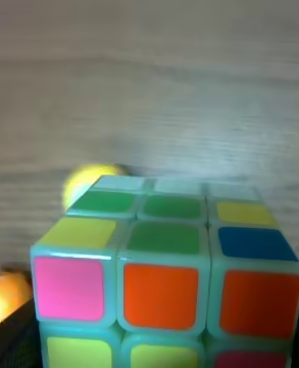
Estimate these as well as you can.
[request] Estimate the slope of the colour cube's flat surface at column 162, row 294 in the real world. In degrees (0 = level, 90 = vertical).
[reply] 20°
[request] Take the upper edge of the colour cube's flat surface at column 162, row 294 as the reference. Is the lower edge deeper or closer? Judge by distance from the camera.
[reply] Deeper
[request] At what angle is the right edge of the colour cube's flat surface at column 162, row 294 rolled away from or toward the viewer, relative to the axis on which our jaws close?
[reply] Toward by 4°
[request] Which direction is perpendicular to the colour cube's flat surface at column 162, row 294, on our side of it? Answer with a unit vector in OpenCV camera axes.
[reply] x=-0.12, y=0.26, z=-0.96
